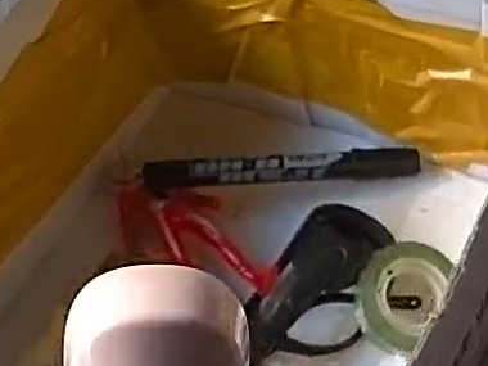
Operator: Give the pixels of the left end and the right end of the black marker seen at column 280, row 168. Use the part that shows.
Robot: column 138, row 177 and column 422, row 161
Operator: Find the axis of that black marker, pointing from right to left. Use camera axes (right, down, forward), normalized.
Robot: x=-1.00, y=0.06, z=0.01
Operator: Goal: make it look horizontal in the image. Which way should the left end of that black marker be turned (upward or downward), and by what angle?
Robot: Turn it 3° upward
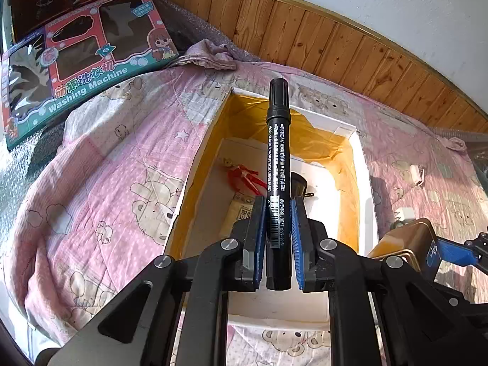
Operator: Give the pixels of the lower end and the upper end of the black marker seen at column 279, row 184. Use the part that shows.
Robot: column 279, row 290 and column 278, row 78
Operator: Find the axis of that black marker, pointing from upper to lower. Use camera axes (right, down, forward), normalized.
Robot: x=-0.05, y=0.97, z=-0.22
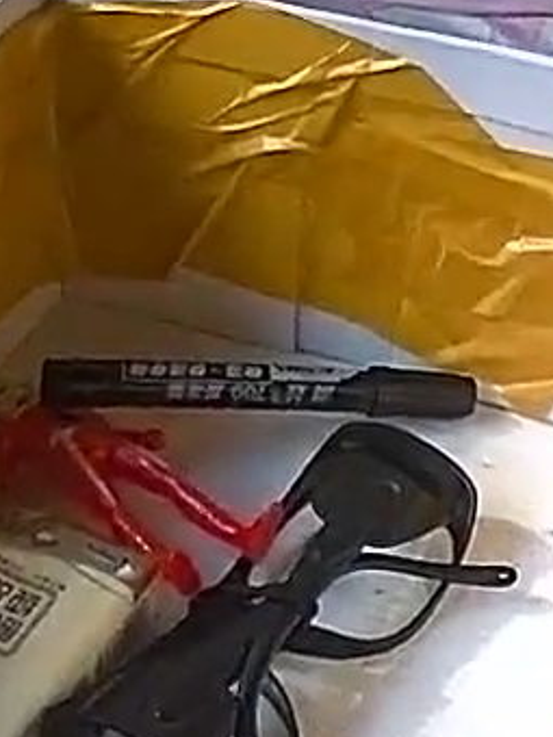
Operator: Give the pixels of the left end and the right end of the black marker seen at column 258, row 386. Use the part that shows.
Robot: column 39, row 381 and column 478, row 398
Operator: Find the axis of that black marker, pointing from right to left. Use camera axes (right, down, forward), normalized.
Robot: x=-0.97, y=-0.06, z=-0.25
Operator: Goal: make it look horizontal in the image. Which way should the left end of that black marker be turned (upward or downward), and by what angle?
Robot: Turn it 2° downward
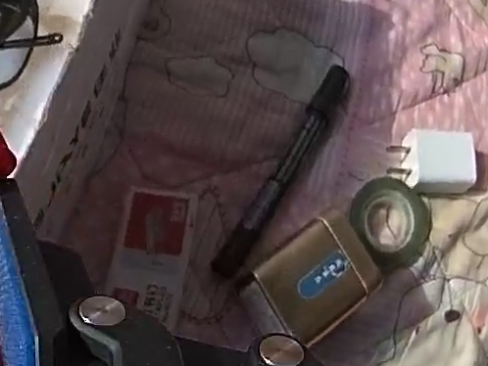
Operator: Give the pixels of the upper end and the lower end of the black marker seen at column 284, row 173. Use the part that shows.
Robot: column 343, row 67 and column 217, row 274
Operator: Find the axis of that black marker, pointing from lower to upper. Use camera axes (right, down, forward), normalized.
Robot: x=0.53, y=-0.77, z=0.36
